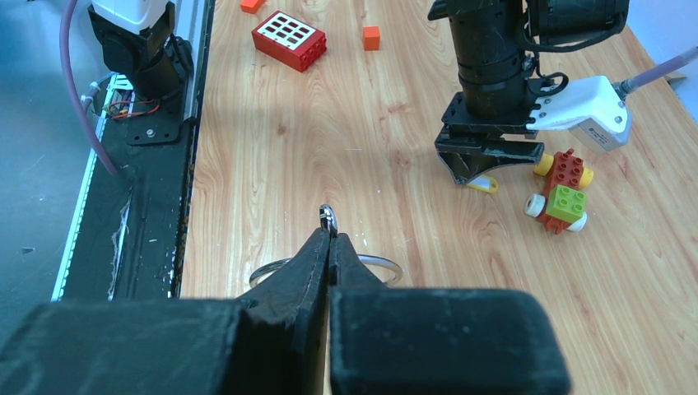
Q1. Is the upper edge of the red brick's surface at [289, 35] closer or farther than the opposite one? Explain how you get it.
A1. Normal (right, down, forward): x=0.01, y=-0.44, z=-0.90
Result: Farther

